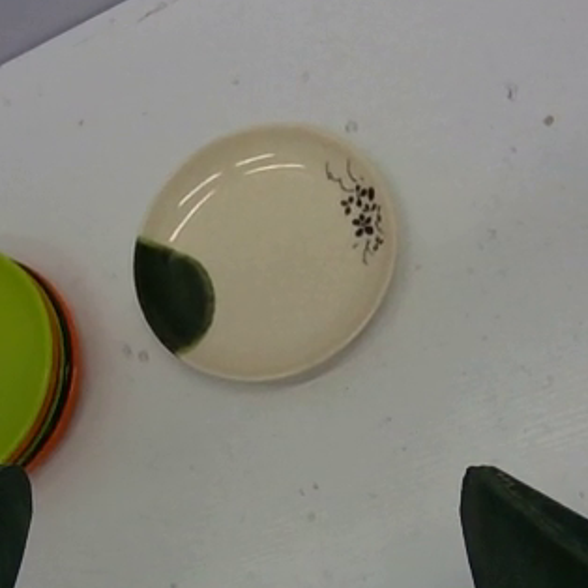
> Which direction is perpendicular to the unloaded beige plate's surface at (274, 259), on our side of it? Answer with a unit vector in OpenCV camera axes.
x=-0.23, y=-0.32, z=-0.92
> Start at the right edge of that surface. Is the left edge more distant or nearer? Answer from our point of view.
more distant
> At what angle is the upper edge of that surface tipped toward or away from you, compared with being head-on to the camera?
away by 22°
